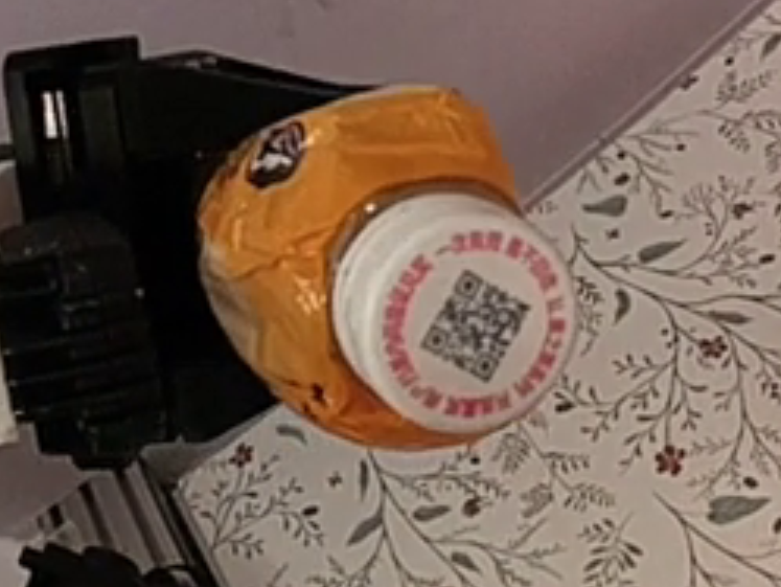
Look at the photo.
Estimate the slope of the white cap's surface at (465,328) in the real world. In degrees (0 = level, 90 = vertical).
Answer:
62 deg
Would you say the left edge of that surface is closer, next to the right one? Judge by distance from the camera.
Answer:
Yes
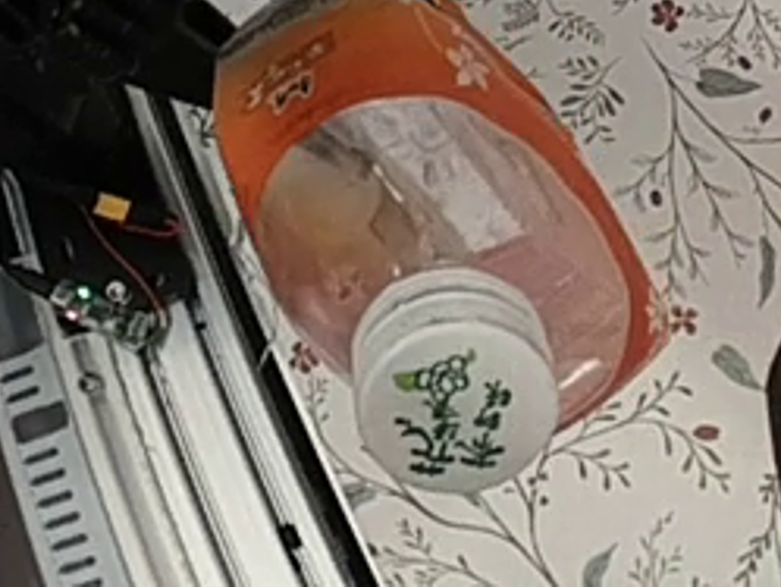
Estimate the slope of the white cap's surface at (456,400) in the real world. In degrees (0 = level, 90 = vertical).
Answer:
33 deg
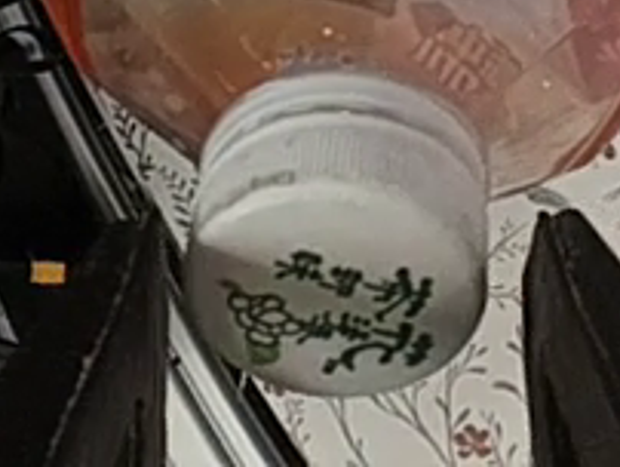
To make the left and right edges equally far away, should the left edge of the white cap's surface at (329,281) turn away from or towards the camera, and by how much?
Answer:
Turn it towards the camera by 6 deg
